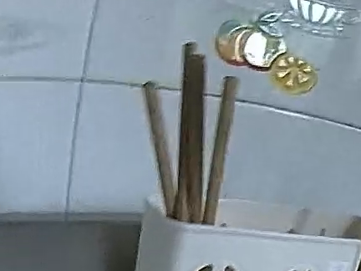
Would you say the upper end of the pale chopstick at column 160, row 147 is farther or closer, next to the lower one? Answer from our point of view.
Closer.
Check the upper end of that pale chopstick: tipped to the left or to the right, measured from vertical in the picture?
To the left.
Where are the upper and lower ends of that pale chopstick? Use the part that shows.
column 149, row 81 and column 172, row 213
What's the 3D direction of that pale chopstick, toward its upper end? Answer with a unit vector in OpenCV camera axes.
[-0.12, -0.86, -0.49]
